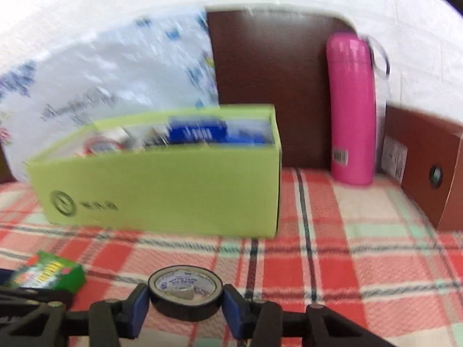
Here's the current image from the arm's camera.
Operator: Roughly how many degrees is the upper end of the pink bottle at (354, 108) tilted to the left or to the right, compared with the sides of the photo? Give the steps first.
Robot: Ends: upper (345, 32); lower (352, 184)
Result: 3 deg to the left
